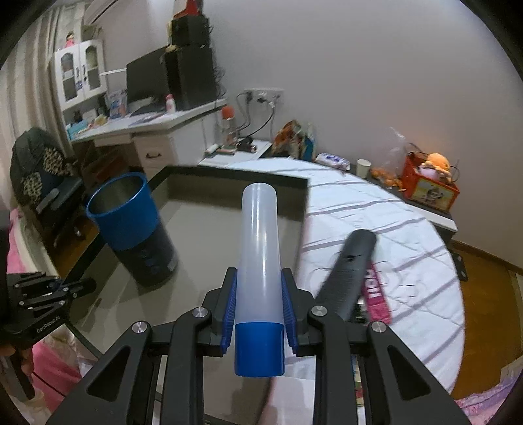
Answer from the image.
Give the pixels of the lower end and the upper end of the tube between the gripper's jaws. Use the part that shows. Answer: (x=259, y=377) and (x=260, y=182)
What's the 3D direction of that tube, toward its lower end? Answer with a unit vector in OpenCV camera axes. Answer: [0.00, 0.72, -0.70]
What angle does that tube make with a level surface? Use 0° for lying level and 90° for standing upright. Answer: 5 degrees
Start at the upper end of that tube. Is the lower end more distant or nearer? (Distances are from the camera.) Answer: nearer
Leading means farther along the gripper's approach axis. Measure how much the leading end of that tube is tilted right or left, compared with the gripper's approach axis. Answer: 1 degree right
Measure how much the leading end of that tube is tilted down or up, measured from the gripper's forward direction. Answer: 34 degrees up
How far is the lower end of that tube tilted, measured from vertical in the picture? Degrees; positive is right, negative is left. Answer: 0
